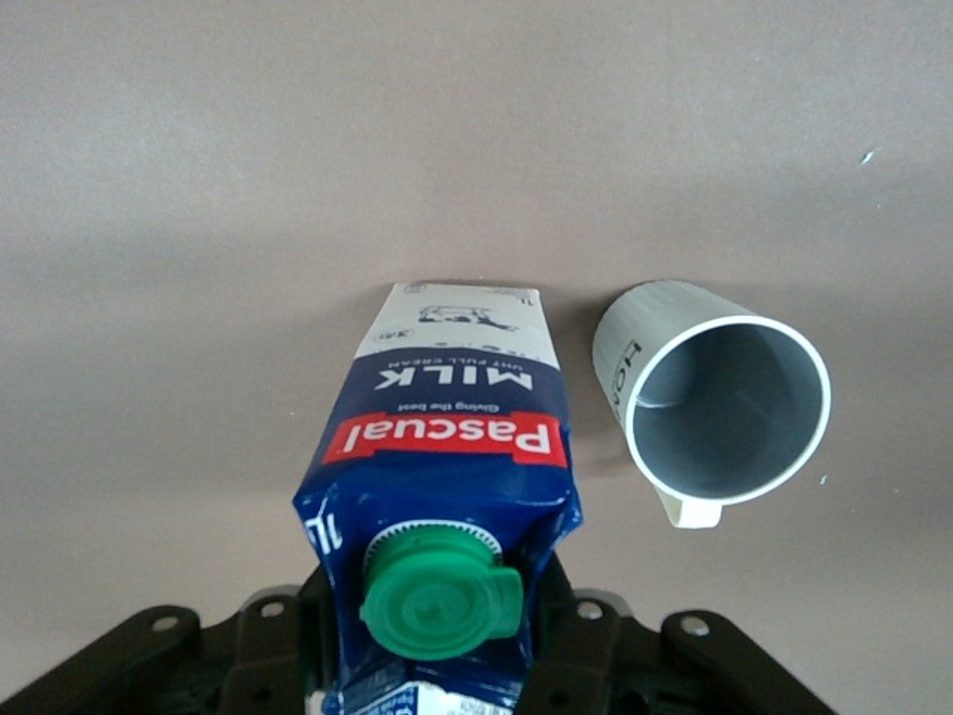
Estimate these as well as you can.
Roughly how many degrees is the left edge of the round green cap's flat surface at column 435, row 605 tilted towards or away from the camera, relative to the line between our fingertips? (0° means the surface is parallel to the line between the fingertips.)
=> towards by 3 degrees
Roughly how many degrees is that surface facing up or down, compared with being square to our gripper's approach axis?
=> down by 10 degrees
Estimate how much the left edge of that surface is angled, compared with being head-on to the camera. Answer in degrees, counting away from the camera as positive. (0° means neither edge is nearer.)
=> 0
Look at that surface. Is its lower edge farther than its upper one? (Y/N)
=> Y
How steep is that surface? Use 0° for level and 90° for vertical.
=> 5 degrees
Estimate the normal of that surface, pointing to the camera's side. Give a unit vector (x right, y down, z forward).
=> x=0.05, y=0.25, z=-0.97
